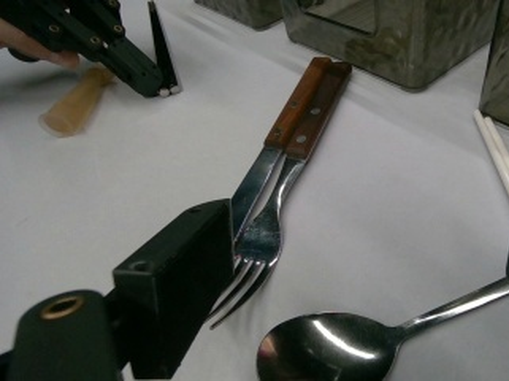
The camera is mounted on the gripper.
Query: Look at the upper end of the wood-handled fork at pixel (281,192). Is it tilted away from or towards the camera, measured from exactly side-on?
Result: Away.
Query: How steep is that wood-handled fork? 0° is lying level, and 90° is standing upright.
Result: 4°.
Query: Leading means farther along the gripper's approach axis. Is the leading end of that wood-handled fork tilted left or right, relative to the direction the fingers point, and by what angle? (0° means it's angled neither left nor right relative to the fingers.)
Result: 18° right.
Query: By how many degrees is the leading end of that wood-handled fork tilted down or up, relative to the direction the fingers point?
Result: 37° up.
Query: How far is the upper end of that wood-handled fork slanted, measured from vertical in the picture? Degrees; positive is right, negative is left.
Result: 23
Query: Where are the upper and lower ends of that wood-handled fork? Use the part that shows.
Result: (339,59) and (222,331)
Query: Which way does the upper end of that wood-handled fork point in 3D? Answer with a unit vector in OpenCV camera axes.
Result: x=0.38, y=-0.79, z=0.49
